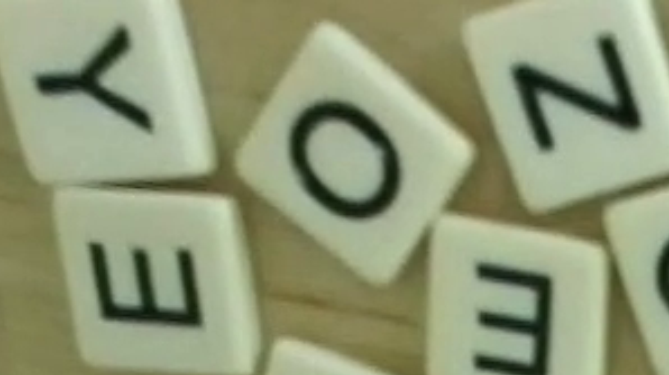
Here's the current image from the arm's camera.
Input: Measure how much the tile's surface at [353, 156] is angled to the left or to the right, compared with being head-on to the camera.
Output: left by 26°
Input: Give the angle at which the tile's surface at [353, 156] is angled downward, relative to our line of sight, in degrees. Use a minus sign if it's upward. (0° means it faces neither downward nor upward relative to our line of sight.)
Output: 4
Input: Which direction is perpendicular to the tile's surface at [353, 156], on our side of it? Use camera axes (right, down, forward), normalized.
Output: (-0.44, 0.08, -0.89)
